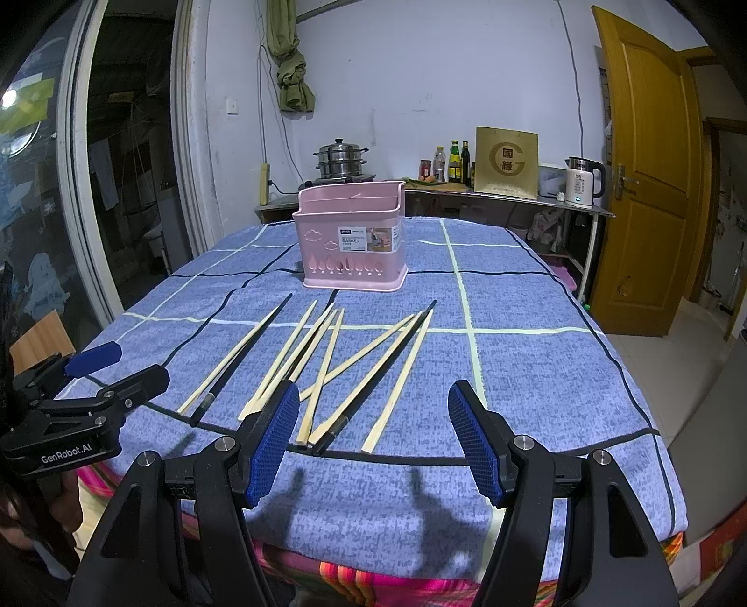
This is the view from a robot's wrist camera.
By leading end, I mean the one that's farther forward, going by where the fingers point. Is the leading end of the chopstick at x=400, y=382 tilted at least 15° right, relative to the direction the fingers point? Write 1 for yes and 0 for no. 1
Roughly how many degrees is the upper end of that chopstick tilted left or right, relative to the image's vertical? Right by 25°.
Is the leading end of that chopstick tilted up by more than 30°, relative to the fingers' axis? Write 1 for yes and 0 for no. 0
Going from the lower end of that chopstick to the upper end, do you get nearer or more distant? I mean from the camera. More distant.
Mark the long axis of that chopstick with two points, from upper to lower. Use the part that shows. x=432, y=310 and x=366, y=453
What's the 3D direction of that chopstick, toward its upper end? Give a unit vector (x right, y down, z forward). x=0.37, y=-0.48, z=0.79
